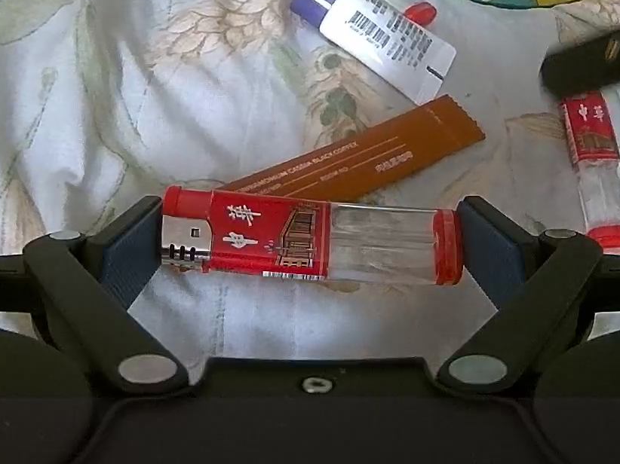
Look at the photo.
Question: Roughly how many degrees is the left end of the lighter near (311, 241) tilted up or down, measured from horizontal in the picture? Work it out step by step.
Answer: Ends: left (160, 223); right (463, 251)
Result: 5° up

